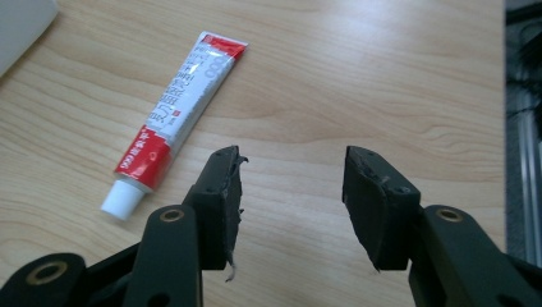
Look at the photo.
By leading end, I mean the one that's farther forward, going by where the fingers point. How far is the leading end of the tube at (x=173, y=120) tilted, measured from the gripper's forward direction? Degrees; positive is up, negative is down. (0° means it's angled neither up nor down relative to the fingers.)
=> 43
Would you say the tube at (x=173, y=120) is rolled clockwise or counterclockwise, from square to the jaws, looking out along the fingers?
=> Clockwise
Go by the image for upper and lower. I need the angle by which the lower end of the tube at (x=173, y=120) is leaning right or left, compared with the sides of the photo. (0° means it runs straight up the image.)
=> 32° left
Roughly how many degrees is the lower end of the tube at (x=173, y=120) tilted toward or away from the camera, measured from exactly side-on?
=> 28° toward the camera
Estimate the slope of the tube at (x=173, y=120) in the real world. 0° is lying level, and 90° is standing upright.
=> 4°
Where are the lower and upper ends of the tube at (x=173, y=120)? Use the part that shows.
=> (x=112, y=215) and (x=230, y=30)
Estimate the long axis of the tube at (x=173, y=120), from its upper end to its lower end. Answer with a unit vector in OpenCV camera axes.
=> (-0.33, 0.83, -0.46)
